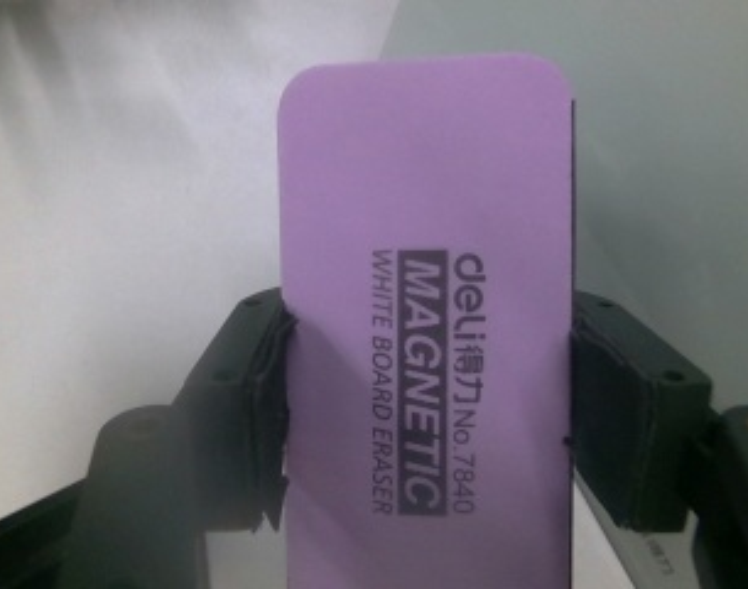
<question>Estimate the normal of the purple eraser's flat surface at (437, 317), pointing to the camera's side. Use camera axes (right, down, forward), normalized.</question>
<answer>(-0.10, 0.05, -0.99)</answer>
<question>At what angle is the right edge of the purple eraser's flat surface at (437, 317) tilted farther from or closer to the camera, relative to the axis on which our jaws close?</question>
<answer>6 degrees closer</answer>
